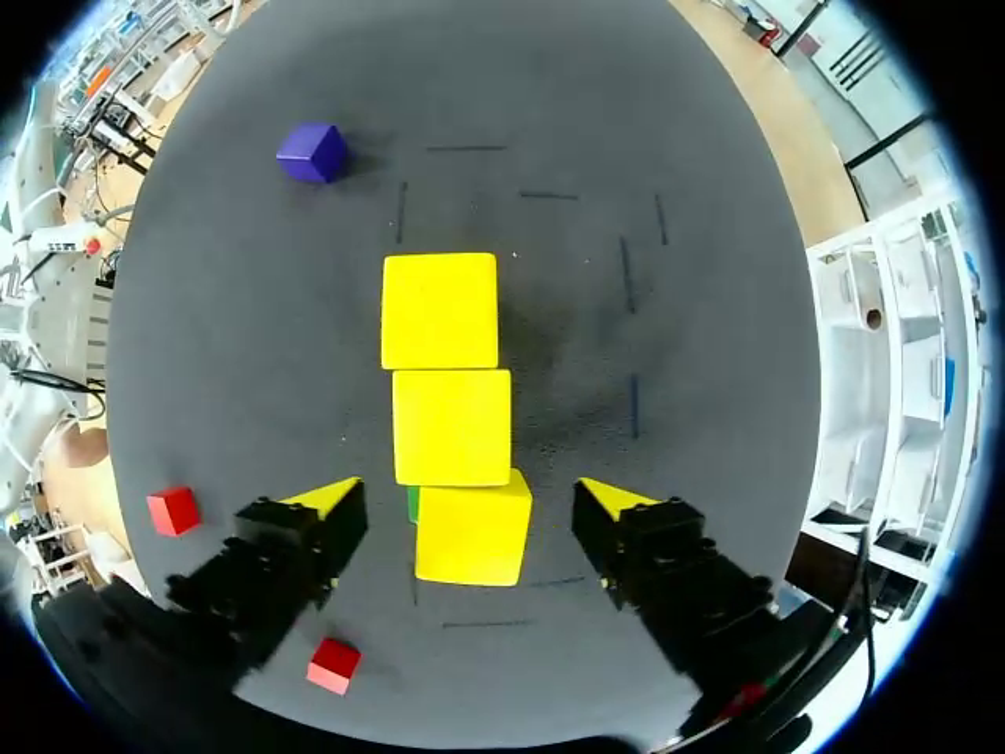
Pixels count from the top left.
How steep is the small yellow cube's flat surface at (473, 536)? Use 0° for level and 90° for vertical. 1°
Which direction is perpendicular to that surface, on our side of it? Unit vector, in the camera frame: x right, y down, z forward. (0.09, 0.00, -1.00)
